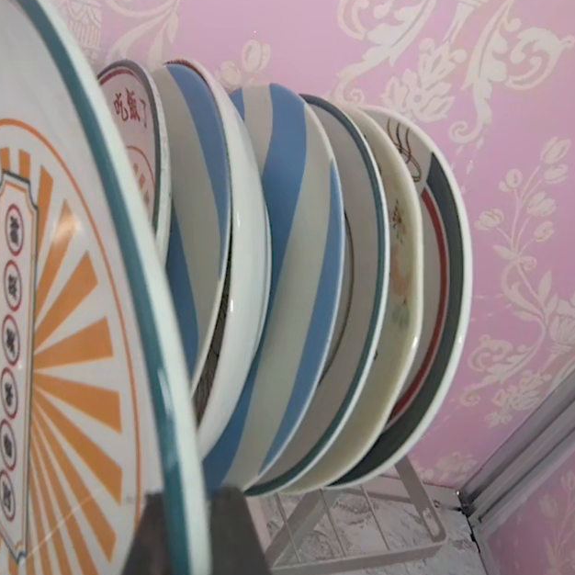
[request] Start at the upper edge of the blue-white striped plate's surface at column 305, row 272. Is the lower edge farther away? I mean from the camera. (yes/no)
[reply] no
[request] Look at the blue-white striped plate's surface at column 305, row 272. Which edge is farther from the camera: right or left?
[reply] the left edge
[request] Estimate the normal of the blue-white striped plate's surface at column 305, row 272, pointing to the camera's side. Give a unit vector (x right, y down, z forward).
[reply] (-0.76, -0.17, -0.63)
